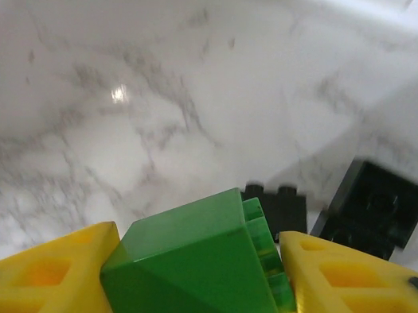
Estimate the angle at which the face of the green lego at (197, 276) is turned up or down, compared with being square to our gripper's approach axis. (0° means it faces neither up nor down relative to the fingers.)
18° up
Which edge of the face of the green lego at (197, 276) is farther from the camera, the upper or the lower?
The lower edge
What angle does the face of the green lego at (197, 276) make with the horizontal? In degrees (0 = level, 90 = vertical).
15°
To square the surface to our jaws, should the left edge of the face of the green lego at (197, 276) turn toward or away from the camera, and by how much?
0°
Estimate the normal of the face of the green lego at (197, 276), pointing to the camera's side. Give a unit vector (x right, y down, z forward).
x=0.02, y=0.22, z=-0.98
